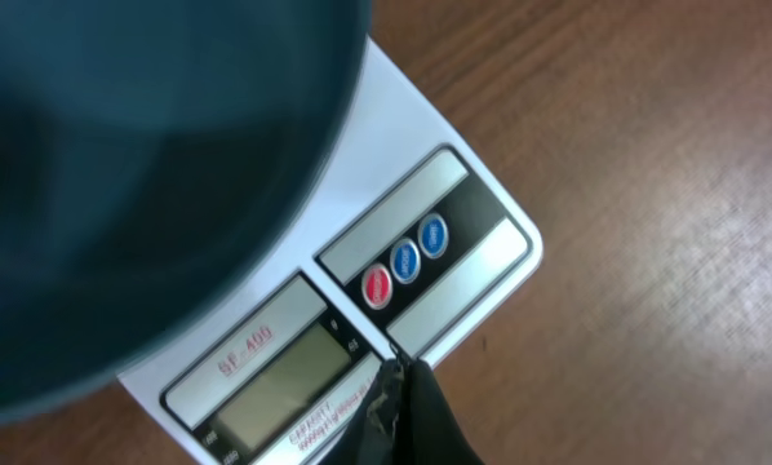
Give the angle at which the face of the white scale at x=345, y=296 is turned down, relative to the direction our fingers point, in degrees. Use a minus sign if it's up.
-27
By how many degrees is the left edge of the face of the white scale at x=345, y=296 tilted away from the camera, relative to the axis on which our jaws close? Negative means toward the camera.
-7
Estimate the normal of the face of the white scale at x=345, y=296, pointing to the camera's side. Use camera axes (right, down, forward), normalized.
(0.06, -0.02, -1.00)
